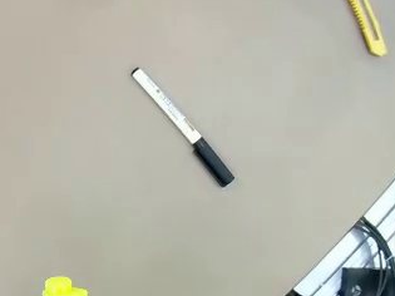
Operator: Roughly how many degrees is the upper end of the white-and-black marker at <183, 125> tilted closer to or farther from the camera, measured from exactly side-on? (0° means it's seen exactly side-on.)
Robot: 3° farther
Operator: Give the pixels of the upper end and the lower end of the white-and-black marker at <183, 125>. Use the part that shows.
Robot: <134, 69> and <229, 183>
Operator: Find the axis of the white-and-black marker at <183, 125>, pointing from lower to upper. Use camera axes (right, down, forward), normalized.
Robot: x=-0.63, y=-0.78, z=0.00
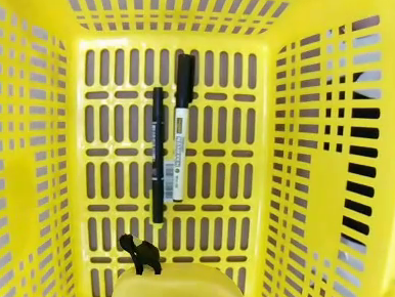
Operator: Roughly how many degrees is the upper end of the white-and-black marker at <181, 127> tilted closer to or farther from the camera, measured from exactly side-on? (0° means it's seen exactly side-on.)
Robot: 1° closer
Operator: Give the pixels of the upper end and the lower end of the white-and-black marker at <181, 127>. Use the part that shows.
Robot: <186, 54> and <176, 201>
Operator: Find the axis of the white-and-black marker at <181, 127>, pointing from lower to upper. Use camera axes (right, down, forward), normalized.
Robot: x=0.08, y=-1.00, z=-0.06
